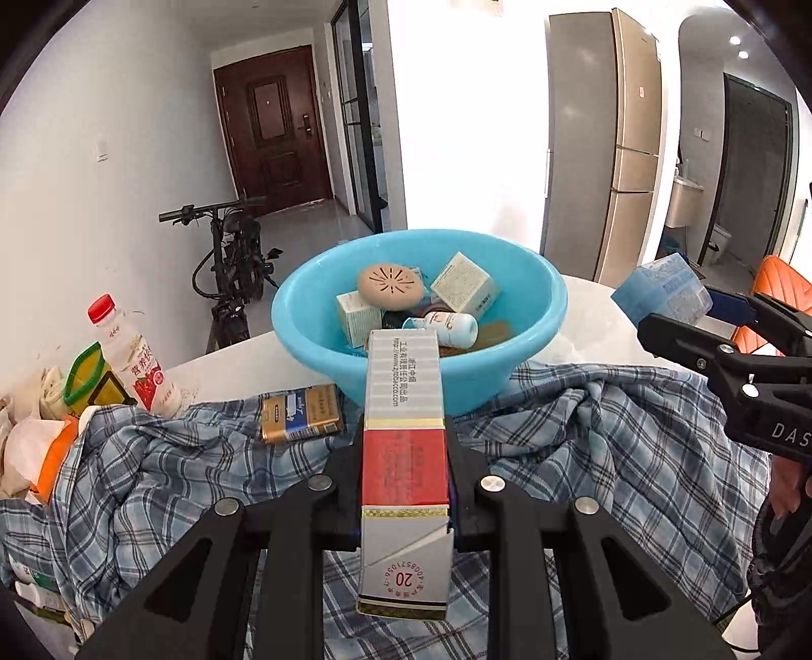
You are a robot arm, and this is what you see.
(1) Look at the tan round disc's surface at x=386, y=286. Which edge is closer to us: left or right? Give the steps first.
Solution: Normal (right, down, forward): [0.18, -0.71, -0.68]
Result: The left edge
